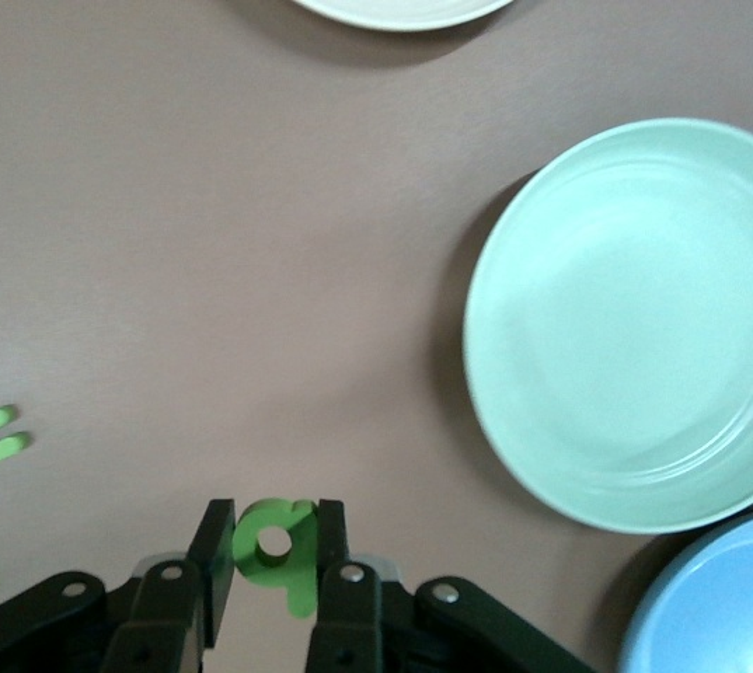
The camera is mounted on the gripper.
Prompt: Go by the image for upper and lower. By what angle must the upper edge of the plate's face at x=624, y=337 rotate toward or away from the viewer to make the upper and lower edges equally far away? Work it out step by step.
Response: Normal (right, down, forward): [0.21, 0.07, -0.98]
Result: Turn it away from the viewer by 5 degrees

